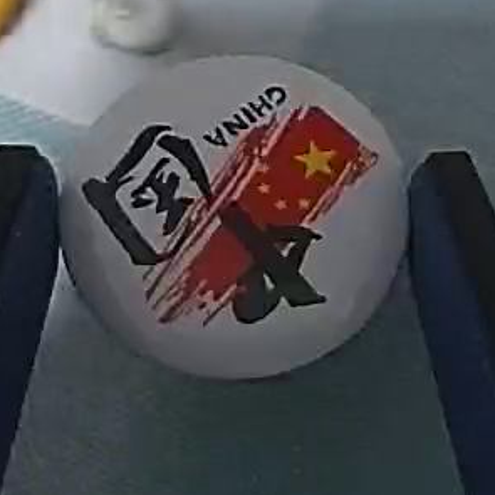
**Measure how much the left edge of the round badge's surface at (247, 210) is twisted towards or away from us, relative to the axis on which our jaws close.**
Away from us by 4 degrees.

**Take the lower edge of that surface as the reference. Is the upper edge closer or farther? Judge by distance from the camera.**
Farther.

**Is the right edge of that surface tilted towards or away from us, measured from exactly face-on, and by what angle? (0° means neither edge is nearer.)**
Towards us by 3 degrees.

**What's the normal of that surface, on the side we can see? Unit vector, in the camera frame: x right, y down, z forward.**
[-0.06, -0.28, -0.96]

